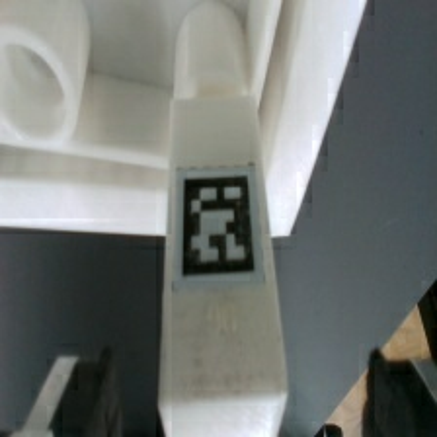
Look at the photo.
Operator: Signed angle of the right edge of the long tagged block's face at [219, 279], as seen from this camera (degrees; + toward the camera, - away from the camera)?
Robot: 0
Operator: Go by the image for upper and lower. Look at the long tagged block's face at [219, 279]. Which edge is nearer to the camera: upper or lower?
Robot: Lower
